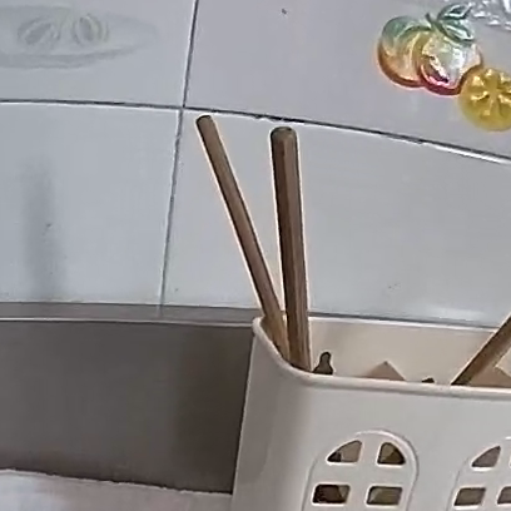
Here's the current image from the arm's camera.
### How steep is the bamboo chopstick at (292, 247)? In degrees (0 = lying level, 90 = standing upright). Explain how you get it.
Ends: upper (282, 125); lower (301, 370)
Axis, lower to upper (right, down, forward): (-0.09, -0.82, -0.56)
Up: (0.13, -0.96, -0.24)
Result: 66 degrees.

